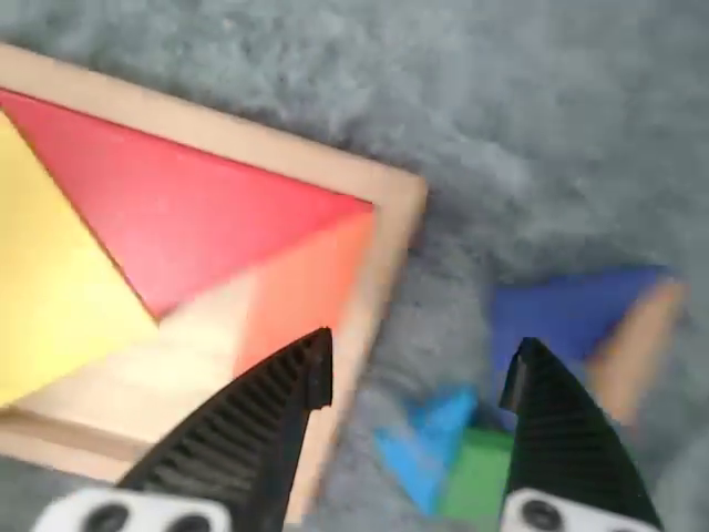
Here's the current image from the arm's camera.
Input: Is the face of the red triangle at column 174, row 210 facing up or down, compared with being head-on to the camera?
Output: Down.
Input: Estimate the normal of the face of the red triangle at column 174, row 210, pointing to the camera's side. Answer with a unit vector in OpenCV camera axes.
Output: (-0.02, 0.35, -0.94)
